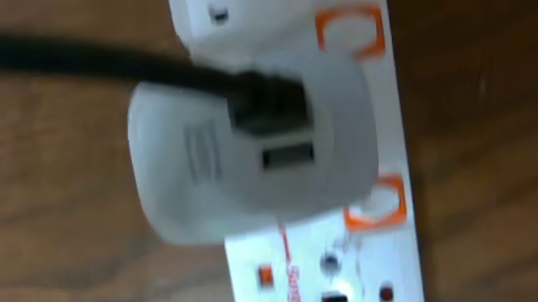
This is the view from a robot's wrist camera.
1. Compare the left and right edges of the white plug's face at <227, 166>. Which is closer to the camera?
right
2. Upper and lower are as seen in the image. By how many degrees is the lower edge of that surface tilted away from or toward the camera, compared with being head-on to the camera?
away by 4°
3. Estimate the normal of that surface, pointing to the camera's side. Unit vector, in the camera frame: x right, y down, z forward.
[-0.15, 0.03, -0.99]
